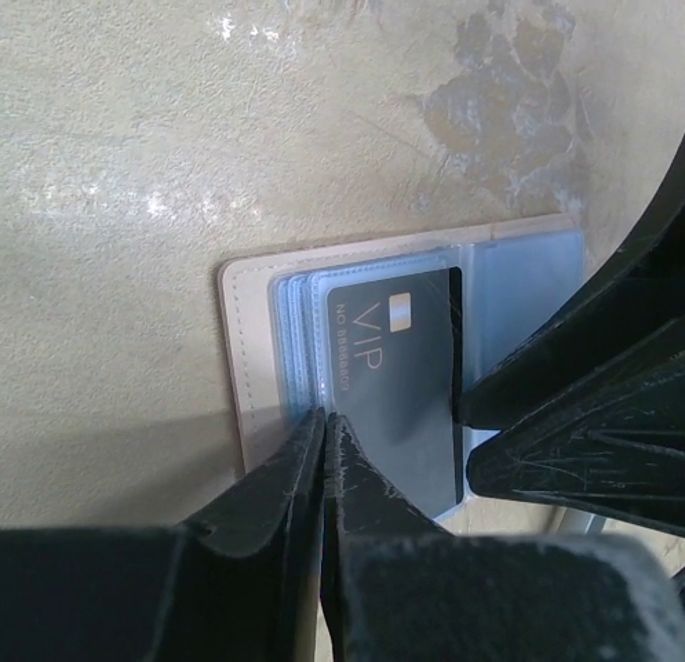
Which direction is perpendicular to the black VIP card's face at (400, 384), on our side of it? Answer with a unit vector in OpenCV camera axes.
x=0.56, y=0.11, z=-0.82
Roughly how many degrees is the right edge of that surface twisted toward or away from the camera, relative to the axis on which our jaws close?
35 degrees away from the camera
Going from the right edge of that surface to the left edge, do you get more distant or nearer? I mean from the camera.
Nearer
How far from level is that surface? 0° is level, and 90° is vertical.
2 degrees
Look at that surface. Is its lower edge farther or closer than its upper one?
Farther
